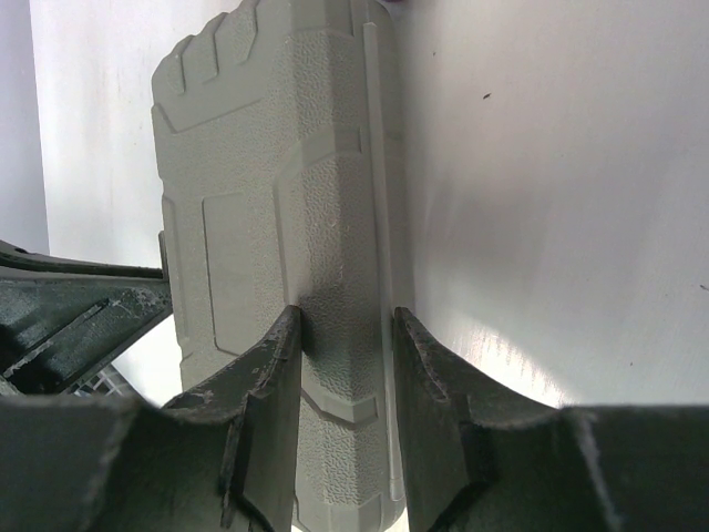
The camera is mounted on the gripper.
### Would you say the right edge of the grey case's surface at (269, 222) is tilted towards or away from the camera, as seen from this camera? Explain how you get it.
Normal (right, down, forward): [-0.68, 0.13, -0.72]
Result: Towards the camera.

